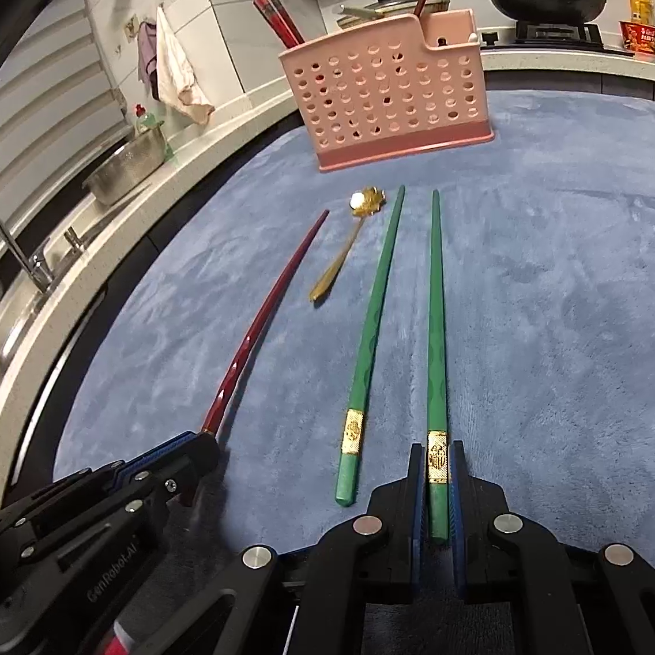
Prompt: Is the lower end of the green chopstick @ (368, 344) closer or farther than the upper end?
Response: Closer

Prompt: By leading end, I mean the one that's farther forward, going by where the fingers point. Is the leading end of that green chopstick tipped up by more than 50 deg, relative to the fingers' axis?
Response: No

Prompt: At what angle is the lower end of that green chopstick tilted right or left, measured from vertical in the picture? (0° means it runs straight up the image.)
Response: Left by 11 deg

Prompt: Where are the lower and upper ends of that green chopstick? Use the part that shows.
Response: (343, 505) and (403, 185)

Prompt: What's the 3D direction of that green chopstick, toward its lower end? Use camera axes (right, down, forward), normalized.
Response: (-0.22, 0.75, -0.62)

